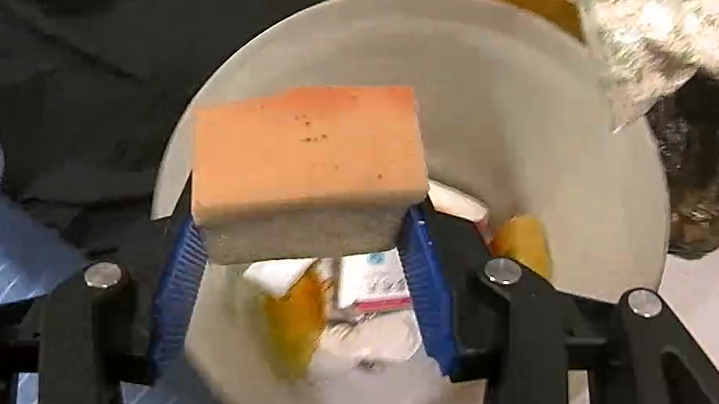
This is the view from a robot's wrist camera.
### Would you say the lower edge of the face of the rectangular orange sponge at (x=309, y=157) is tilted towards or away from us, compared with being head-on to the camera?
towards us

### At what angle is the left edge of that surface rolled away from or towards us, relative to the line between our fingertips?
1° away from us

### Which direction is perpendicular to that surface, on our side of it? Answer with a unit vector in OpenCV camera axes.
[0.09, -0.36, -0.93]

